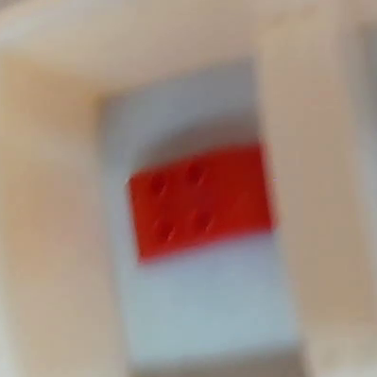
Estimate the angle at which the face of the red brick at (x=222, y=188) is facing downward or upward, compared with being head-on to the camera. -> 2 degrees up
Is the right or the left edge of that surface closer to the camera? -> Right
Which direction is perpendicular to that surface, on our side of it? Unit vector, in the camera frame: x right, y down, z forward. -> x=-0.34, y=-0.04, z=-0.94
